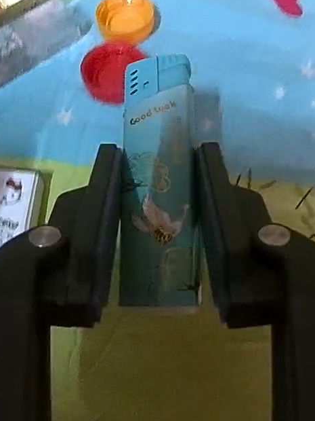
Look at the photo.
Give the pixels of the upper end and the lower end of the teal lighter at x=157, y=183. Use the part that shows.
x=153, y=55 and x=161, y=309
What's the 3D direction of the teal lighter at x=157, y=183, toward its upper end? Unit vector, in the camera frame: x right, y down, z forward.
[-0.03, -0.97, 0.23]
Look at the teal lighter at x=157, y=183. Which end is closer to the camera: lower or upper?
lower
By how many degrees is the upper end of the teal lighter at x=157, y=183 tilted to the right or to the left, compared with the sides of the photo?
left by 2 degrees
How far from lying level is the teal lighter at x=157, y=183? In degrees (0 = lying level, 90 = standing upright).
5 degrees
